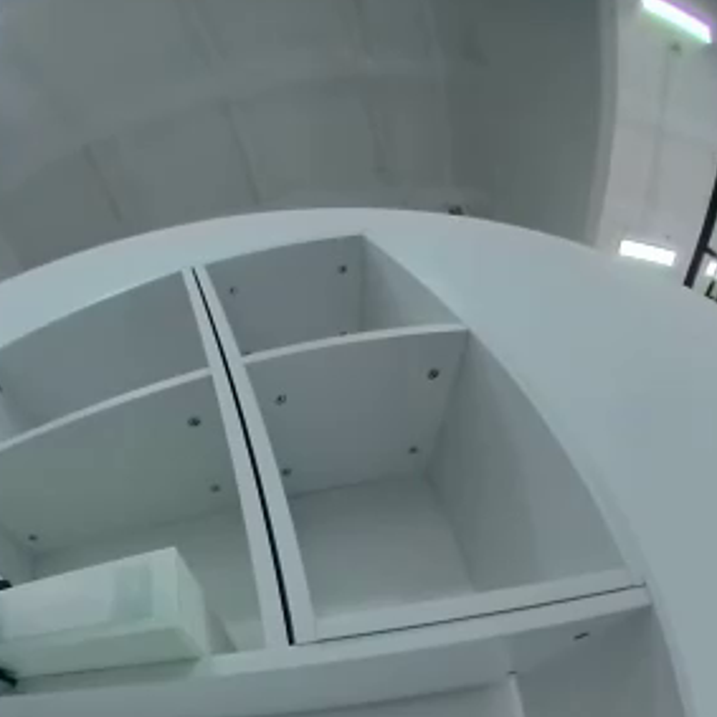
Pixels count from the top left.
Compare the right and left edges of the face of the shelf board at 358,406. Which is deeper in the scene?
Right
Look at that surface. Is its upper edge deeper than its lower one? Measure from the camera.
No
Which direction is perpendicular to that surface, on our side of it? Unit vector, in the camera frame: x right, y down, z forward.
x=0.35, y=0.52, z=-0.78
